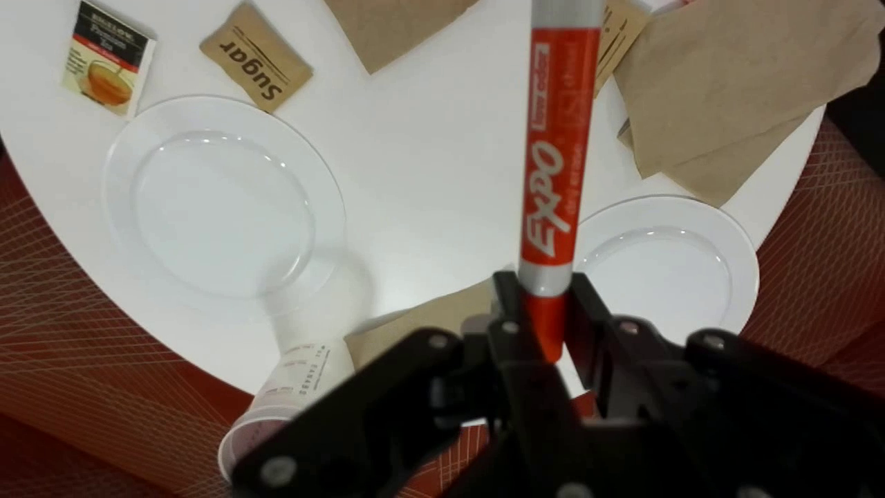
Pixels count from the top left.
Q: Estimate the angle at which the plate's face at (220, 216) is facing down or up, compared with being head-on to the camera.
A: 22 deg down.
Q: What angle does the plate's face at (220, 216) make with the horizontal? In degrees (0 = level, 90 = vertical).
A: 1 deg.
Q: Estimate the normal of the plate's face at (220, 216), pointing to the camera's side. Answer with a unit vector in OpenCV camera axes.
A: x=0.01, y=0.41, z=-0.91
